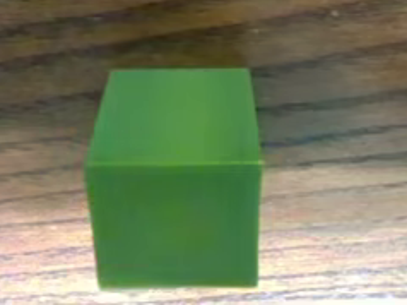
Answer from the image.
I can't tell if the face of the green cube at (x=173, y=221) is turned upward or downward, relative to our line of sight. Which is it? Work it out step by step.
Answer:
Normal (right, down, forward): x=0.01, y=0.59, z=-0.81
Result: down
